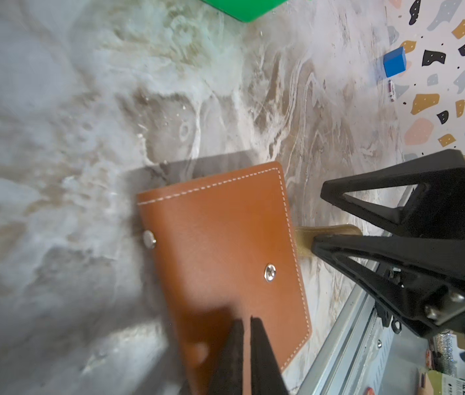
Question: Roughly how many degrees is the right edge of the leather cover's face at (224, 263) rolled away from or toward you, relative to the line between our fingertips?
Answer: 42 degrees away

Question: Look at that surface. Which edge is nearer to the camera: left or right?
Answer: left

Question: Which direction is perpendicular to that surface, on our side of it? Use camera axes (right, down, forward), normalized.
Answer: [0.62, -0.08, -0.78]

